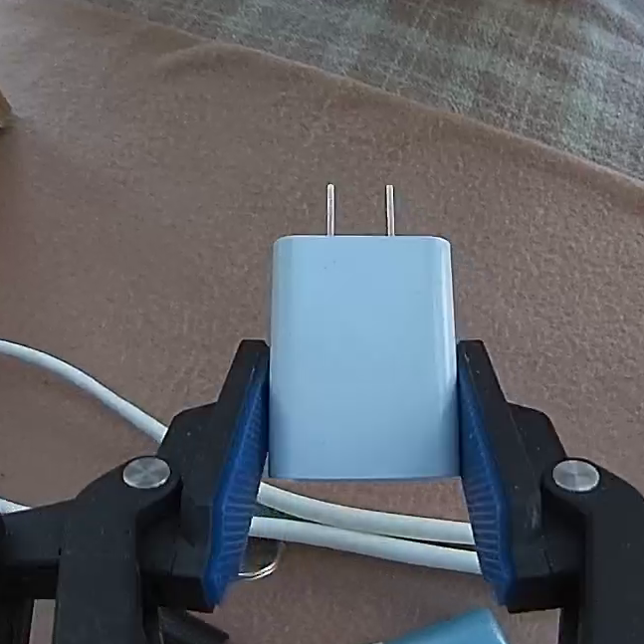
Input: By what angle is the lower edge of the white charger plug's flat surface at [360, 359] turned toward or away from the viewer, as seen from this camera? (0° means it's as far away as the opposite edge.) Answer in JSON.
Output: {"direction": "toward", "degrees": 6}
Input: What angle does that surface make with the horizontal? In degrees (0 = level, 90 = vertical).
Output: 9°
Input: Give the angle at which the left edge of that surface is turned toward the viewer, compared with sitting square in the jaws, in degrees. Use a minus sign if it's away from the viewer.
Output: 0
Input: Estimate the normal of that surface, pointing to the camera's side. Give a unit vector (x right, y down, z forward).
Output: [-0.05, -0.16, -0.99]
